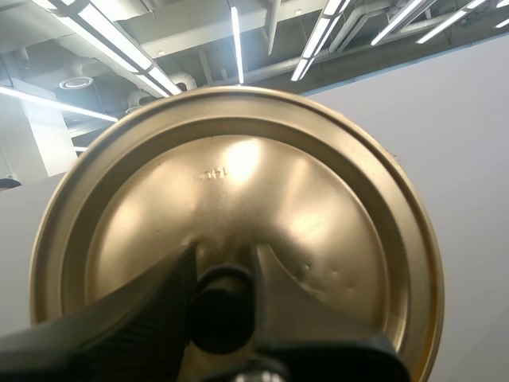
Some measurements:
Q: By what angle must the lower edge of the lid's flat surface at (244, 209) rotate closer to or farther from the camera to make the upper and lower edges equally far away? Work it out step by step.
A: Normal (right, down, forward): (-0.01, -0.06, -1.00)
Result: 0 degrees.
